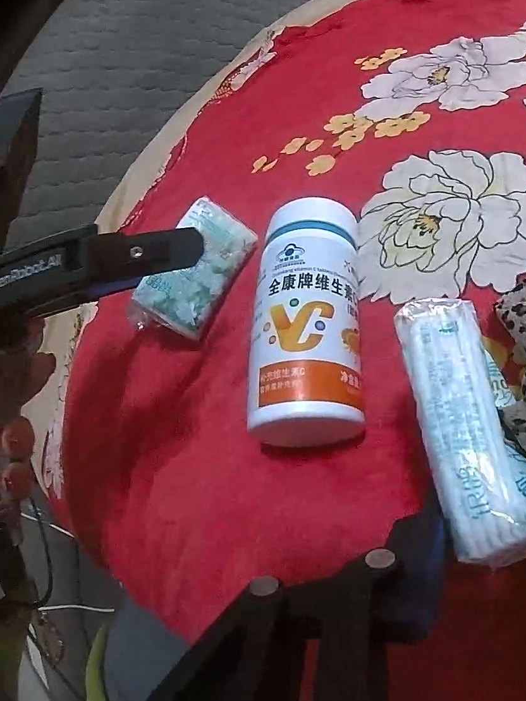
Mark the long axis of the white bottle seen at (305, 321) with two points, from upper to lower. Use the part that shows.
(320, 197) and (304, 446)
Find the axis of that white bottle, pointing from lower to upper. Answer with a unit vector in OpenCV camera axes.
(0.07, -0.89, 0.44)
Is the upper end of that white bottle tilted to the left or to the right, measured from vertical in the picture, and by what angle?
4 deg to the right
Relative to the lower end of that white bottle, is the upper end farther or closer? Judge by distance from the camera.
farther
